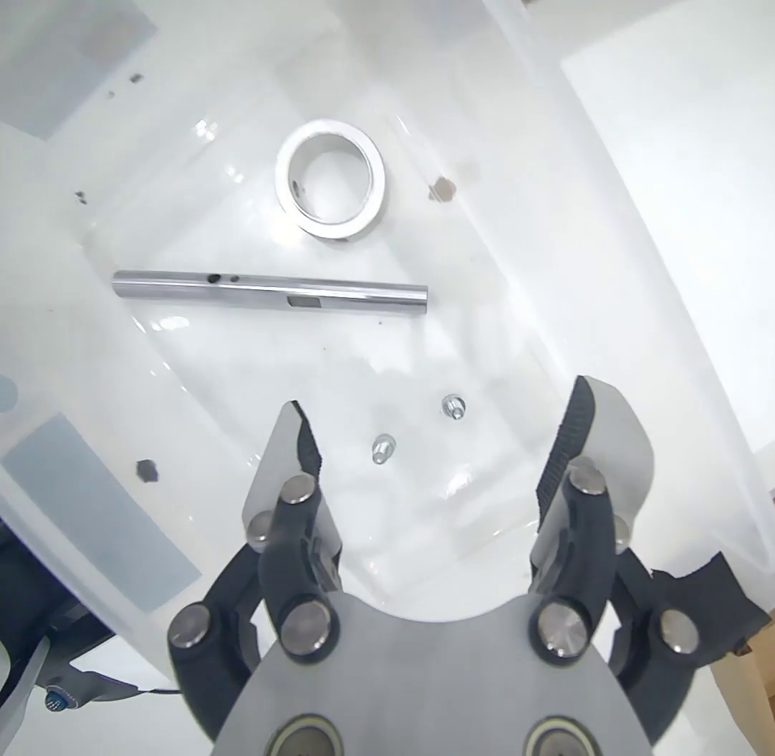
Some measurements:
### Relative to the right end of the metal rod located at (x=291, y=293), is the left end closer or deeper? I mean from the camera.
Deeper

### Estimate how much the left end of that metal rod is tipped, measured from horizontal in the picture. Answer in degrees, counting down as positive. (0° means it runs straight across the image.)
-3

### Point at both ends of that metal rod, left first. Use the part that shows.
(x=112, y=286) and (x=427, y=302)

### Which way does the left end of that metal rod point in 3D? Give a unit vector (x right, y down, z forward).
(-0.99, -0.06, 0.11)

